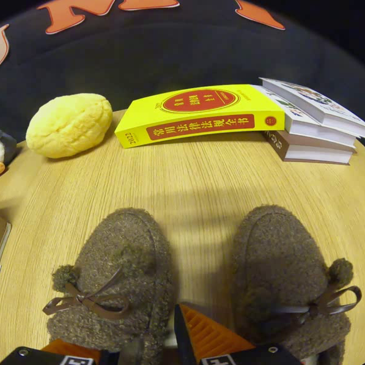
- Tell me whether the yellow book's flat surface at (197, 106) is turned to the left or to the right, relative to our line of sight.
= to the left
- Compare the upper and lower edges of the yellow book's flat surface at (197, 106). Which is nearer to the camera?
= the lower edge
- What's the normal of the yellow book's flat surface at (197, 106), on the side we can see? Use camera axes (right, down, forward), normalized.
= [-0.22, -0.67, -0.71]
